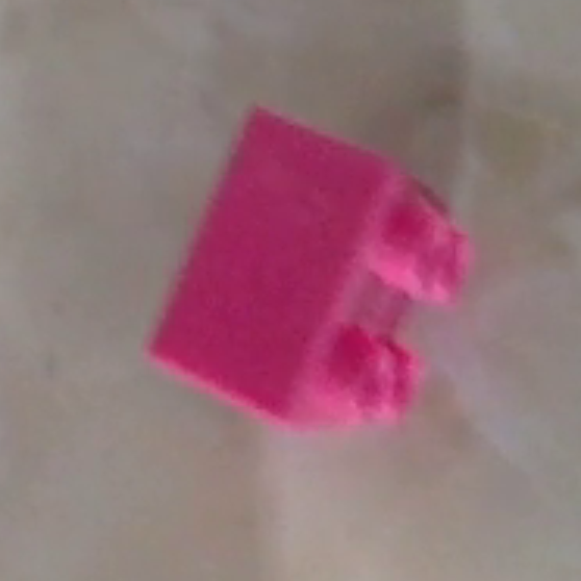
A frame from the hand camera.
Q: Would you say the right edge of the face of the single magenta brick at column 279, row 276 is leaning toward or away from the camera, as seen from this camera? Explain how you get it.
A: Normal (right, down, forward): [-0.31, -0.11, -0.94]
Result: toward the camera
